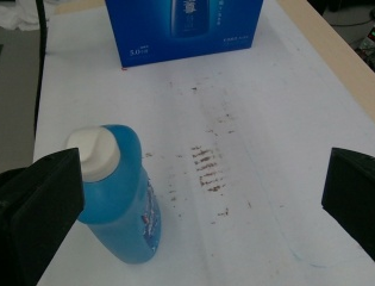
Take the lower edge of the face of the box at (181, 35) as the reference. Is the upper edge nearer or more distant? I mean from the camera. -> nearer
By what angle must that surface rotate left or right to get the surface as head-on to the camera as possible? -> turn it 15 degrees left
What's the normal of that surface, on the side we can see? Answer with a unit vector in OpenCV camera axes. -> (0.23, 0.81, -0.54)
